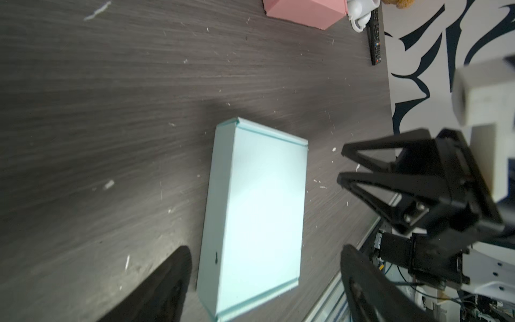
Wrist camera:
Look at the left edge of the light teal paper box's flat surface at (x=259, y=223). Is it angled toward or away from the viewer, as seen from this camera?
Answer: toward
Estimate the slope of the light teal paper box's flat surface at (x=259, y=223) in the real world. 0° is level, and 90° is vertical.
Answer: 1 degree
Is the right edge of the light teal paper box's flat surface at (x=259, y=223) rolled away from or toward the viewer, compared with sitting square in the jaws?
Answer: away
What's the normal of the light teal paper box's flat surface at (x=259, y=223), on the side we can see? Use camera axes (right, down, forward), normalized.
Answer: (0.60, 0.00, -0.80)
